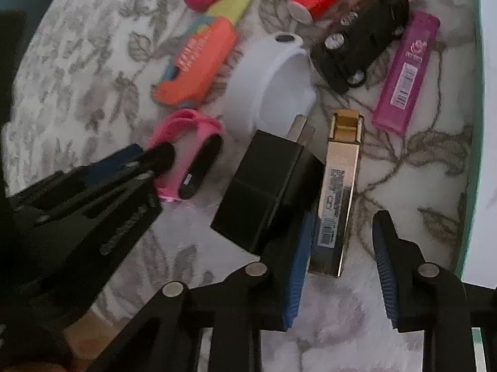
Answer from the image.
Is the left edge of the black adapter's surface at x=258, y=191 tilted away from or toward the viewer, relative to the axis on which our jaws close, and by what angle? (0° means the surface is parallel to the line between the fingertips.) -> away from the viewer by 8 degrees
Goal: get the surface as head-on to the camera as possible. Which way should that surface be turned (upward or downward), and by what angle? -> turn it downward by 9 degrees
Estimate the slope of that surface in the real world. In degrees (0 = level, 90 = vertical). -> 4 degrees
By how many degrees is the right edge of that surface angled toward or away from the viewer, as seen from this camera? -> toward the viewer by 24 degrees
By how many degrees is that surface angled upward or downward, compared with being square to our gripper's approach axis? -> upward by 33 degrees
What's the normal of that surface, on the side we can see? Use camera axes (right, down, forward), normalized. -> [-0.43, -0.16, -0.89]
